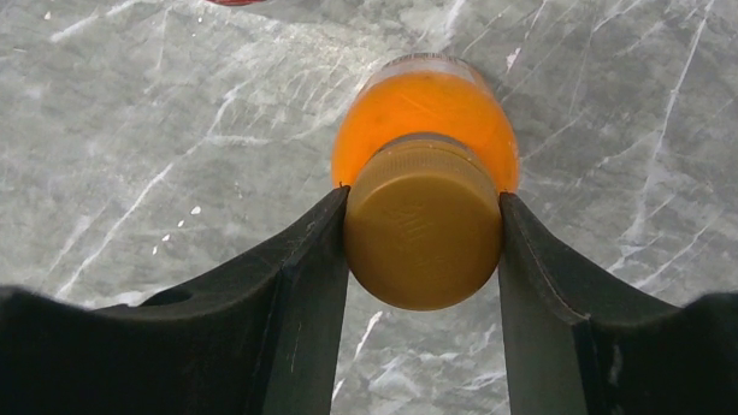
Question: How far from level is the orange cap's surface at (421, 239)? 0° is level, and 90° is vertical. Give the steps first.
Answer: Normal (right, down, forward): (-0.09, 0.30, -0.95)
Up: (-0.14, 0.26, -0.96)
Result: 4 degrees

